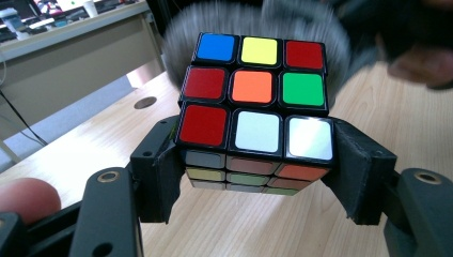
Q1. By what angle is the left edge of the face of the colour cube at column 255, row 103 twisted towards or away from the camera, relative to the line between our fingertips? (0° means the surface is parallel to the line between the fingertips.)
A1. 1 degree away

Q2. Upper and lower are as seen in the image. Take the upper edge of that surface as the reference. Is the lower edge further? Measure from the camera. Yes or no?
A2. no

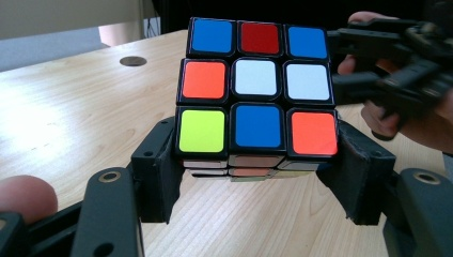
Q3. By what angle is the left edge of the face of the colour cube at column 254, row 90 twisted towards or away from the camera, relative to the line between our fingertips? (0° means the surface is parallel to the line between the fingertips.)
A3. 8 degrees away

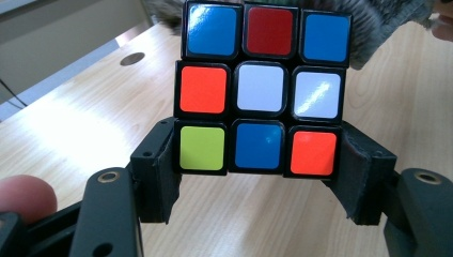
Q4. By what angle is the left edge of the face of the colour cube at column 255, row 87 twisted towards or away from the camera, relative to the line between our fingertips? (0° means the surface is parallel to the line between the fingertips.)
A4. 1 degree away

